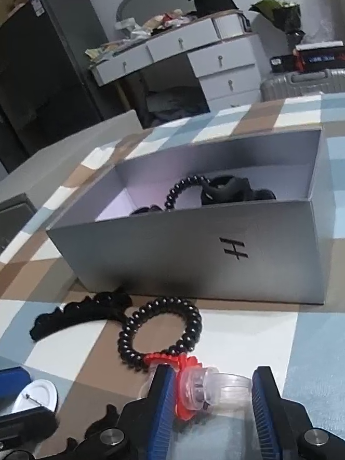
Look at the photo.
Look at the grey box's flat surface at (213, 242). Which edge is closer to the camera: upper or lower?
The upper edge.

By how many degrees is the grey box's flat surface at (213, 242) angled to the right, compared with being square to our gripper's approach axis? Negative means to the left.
-23

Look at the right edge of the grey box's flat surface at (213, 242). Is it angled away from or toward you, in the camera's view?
Toward me.

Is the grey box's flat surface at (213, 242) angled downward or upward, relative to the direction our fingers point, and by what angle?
Downward by 35 deg.

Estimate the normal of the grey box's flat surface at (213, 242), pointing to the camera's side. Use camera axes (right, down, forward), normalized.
x=-0.42, y=0.60, z=-0.68

